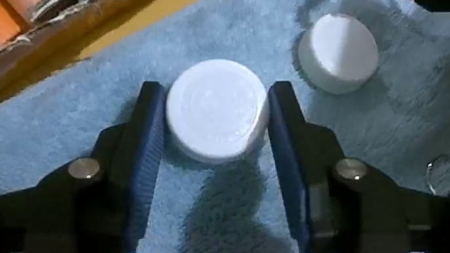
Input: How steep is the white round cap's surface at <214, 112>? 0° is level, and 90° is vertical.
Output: 10°
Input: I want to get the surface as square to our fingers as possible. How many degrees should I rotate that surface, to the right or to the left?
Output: turn it left by 8°
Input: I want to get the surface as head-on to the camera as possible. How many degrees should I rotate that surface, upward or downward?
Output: turn it down by 5°
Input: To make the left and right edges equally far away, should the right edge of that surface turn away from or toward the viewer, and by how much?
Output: turn it toward the viewer by 7°
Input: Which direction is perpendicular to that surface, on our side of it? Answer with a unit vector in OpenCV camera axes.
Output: x=0.14, y=-0.05, z=-0.99
